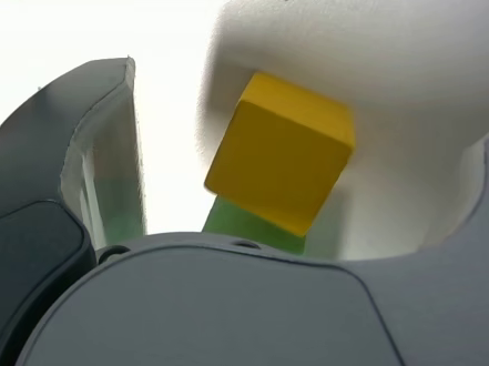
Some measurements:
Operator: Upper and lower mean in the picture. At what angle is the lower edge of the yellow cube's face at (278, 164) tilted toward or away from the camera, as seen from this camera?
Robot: 25° away from the camera
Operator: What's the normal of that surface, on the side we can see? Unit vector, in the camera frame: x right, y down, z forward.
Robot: (-0.17, 0.45, -0.87)
